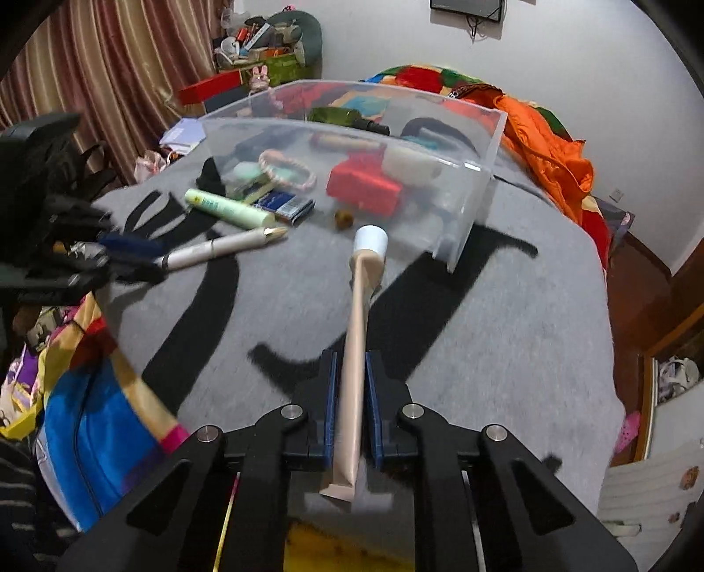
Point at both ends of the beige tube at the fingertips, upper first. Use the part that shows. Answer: x=371, y=225 and x=336, y=500
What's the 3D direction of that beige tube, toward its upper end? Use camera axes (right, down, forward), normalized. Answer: (0.11, -0.72, 0.68)
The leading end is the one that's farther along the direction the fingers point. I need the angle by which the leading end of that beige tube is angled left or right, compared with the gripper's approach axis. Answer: right by 9 deg
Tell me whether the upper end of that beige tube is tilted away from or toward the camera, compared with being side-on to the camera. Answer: away from the camera
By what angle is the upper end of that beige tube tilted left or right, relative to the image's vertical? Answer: right by 7 deg
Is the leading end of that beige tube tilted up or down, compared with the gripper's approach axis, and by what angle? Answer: up by 33 deg
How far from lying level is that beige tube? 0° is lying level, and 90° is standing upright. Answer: 5 deg
